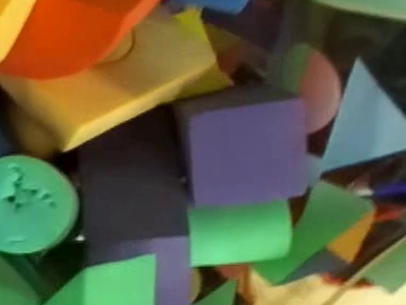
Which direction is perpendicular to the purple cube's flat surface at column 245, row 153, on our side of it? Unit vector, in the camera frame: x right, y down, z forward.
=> [0.47, 0.08, -0.88]
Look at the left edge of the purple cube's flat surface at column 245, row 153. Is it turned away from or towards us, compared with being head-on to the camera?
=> towards
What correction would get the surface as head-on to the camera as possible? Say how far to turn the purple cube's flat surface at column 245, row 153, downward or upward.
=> turn it 6° up
